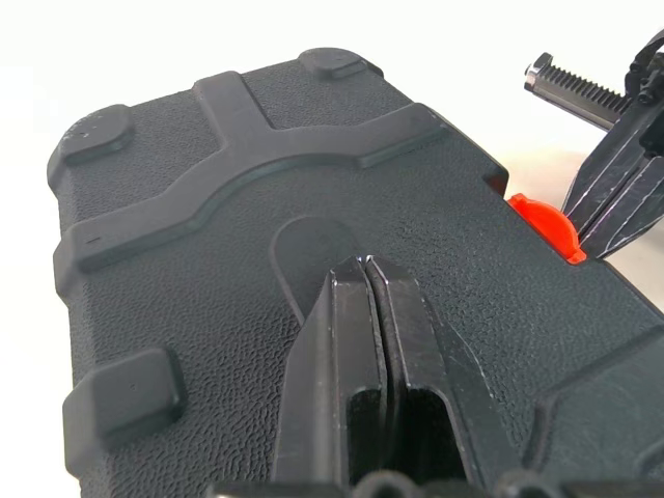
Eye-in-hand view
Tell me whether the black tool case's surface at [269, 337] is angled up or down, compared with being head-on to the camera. up
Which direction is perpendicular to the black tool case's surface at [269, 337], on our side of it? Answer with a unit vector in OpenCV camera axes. [-0.03, -0.58, -0.82]
